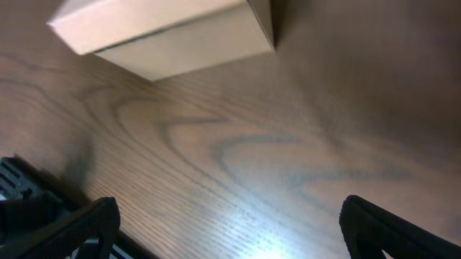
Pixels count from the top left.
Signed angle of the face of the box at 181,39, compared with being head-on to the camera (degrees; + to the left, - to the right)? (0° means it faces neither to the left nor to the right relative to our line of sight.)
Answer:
-2
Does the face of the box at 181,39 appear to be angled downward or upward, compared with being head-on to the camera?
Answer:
Down
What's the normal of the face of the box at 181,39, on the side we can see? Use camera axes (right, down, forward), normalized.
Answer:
x=0.08, y=0.99, z=-0.14
